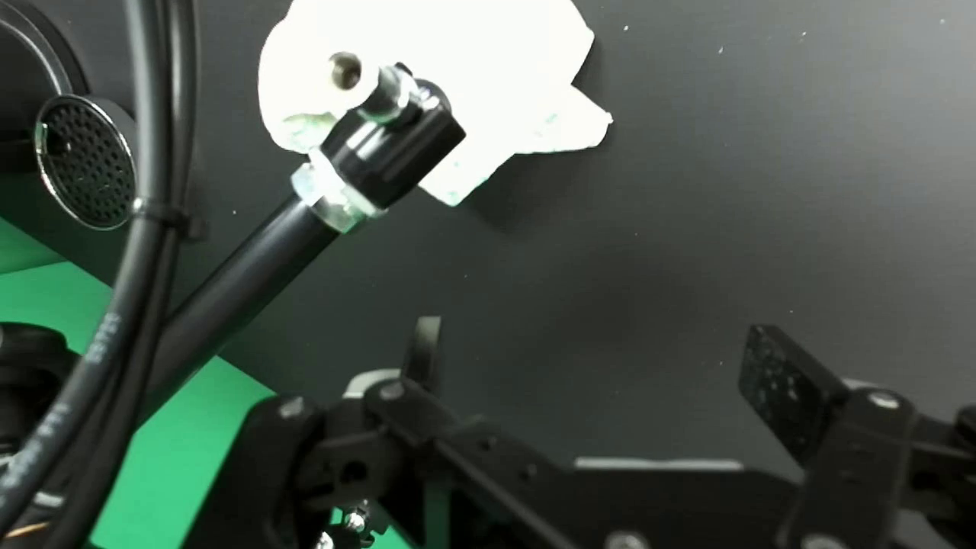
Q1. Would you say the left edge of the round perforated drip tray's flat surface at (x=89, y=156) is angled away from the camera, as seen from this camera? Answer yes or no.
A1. Yes

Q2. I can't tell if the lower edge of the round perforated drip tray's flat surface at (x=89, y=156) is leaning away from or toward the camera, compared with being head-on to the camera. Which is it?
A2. Away

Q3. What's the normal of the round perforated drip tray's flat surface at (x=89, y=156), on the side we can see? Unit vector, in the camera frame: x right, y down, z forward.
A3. [-0.36, 0.34, -0.87]

